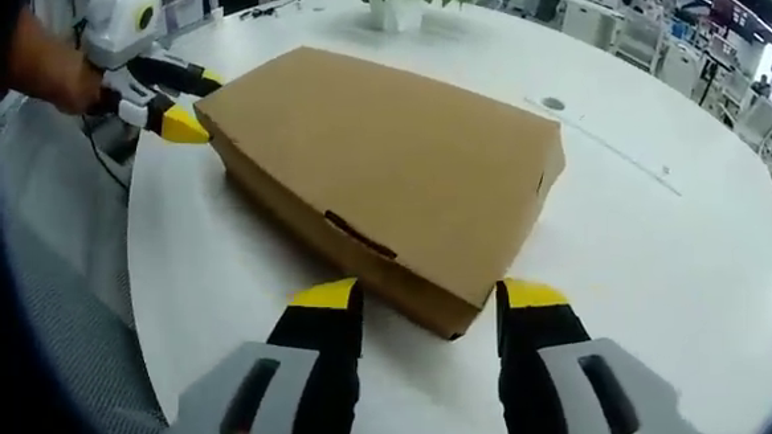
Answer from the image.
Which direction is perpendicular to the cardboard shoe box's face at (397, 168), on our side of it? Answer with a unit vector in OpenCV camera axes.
x=-0.09, y=-0.59, z=-0.80
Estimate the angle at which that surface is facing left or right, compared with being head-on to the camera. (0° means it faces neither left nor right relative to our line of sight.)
Left by 4°
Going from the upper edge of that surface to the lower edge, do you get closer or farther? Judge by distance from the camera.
Closer
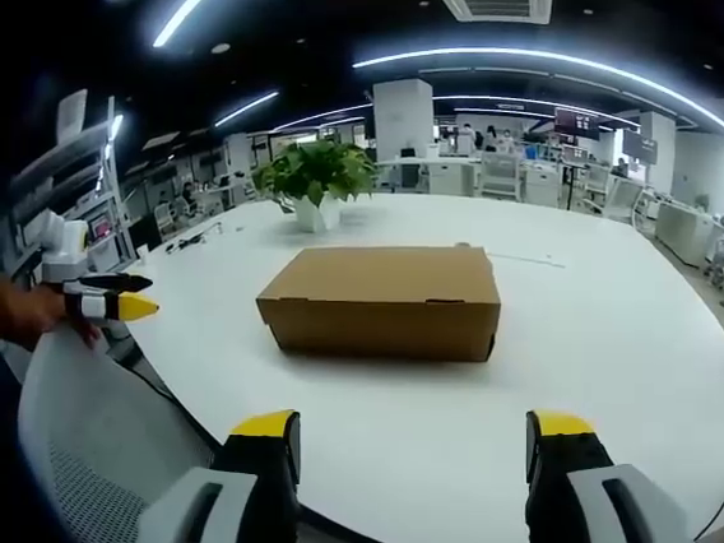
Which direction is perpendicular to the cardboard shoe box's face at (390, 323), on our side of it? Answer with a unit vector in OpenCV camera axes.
x=-0.26, y=0.49, z=-0.83
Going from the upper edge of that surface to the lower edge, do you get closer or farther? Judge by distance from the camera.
Farther
